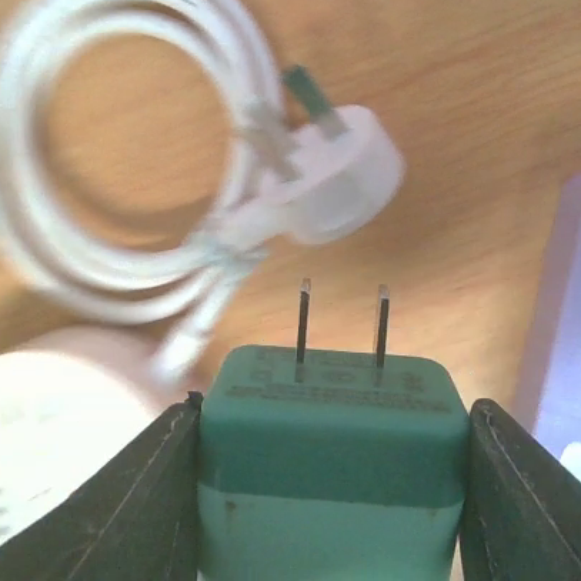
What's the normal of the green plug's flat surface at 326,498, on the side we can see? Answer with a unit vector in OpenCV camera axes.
x=-0.08, y=0.17, z=-0.98

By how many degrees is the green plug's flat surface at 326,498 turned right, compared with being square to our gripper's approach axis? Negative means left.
0

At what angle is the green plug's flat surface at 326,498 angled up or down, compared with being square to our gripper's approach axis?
22° up

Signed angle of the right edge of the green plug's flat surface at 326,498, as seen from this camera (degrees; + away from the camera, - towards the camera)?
-1

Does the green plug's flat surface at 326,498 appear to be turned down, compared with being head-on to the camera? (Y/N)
Y

